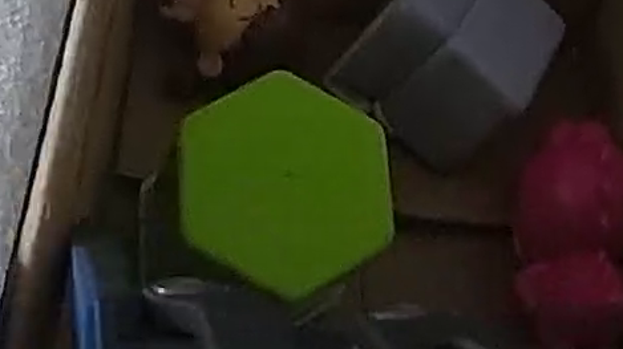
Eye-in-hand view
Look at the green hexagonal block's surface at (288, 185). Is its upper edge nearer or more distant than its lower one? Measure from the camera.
more distant
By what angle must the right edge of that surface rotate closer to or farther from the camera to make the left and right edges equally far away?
turn it 16 degrees closer to the camera
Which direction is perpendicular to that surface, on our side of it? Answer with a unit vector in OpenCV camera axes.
[0.27, -0.36, -0.89]
